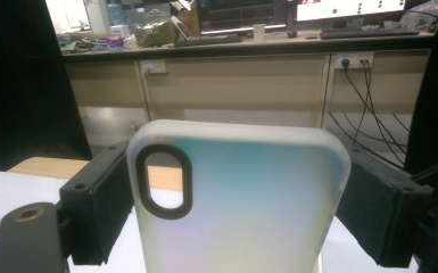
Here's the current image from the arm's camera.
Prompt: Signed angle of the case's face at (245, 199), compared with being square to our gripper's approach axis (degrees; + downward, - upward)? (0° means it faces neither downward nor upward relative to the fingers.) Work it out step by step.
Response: Normal (right, down, forward): x=0.00, y=0.42, z=-0.91
Fingers: x=-0.05, y=-0.31, z=0.95
Result: 7

